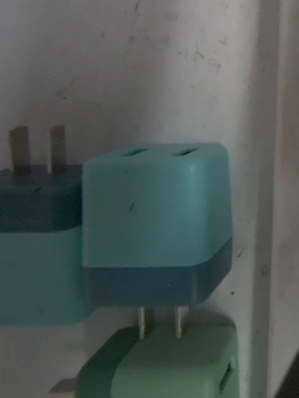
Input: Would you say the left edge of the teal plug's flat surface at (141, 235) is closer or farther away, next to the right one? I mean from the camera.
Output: farther away
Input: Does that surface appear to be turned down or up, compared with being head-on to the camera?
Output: down
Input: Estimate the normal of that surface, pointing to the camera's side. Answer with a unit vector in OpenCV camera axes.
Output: x=-0.49, y=0.29, z=-0.82
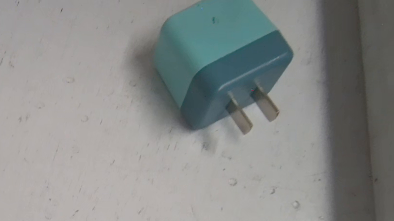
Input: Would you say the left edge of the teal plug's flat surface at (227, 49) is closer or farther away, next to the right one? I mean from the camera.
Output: closer
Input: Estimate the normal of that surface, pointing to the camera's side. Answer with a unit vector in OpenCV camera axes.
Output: x=0.25, y=-0.59, z=-0.76
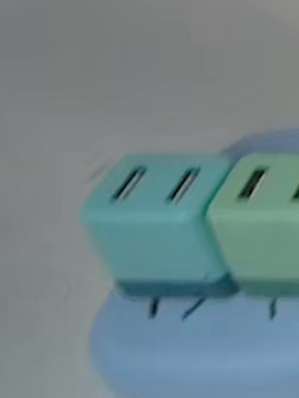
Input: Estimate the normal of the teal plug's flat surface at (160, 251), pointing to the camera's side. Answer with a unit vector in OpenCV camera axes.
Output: x=-0.45, y=0.74, z=-0.50
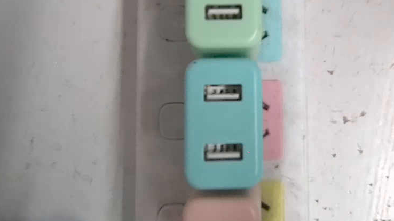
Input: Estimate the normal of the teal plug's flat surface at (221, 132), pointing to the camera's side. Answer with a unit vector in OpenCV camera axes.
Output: x=-0.09, y=0.00, z=-1.00
